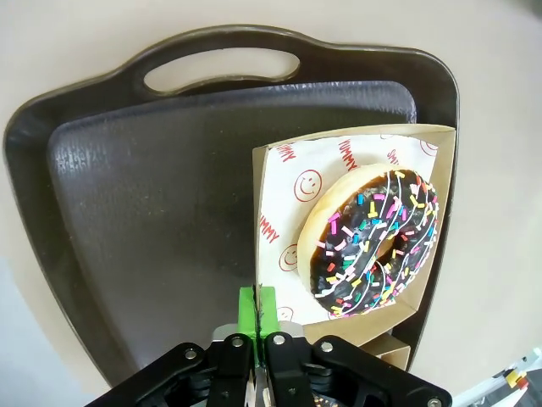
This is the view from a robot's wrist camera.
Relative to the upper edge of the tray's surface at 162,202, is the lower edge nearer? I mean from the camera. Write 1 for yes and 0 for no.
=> 0
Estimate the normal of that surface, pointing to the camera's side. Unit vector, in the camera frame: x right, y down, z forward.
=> x=0.18, y=0.38, z=-0.91
